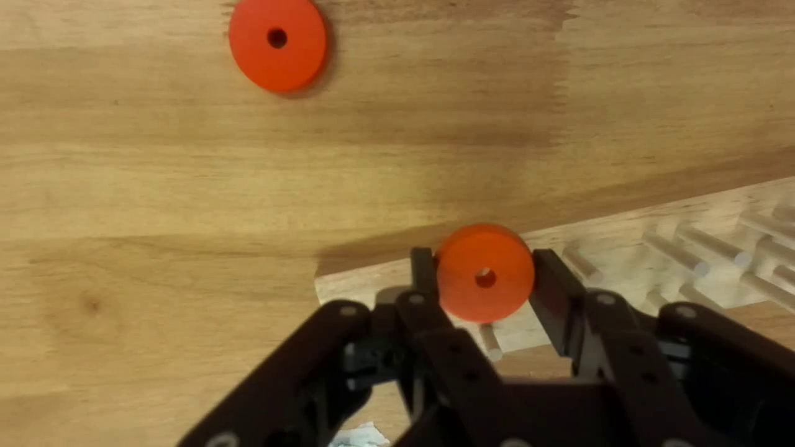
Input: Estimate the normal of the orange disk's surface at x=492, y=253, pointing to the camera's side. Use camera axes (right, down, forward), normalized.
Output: [0.01, 0.15, -0.99]
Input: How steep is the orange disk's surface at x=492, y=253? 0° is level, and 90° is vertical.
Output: 8°.
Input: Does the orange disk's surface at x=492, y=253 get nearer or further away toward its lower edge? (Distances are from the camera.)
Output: Further away.
